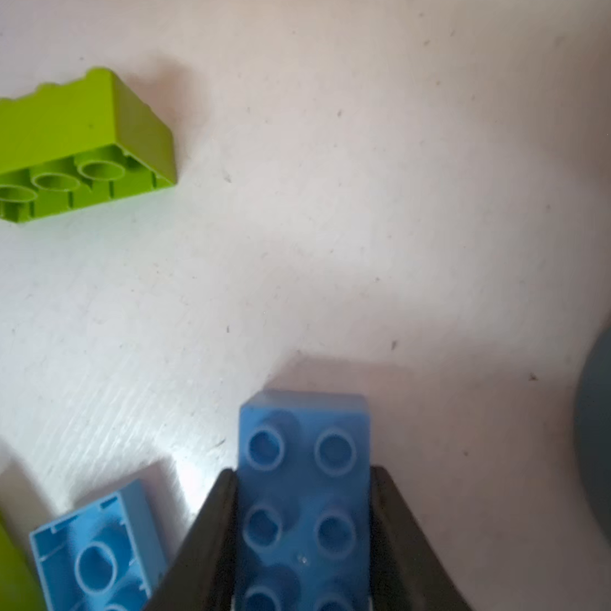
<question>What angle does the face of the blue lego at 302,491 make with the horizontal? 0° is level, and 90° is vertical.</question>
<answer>6°</answer>
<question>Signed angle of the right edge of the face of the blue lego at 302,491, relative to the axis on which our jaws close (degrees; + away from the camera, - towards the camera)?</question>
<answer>-6</answer>
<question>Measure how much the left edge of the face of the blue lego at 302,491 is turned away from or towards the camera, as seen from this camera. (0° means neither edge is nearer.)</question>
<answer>away from the camera by 5°</answer>
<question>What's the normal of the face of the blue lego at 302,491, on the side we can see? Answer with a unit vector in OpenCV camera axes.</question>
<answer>[-0.07, -0.06, -1.00]</answer>
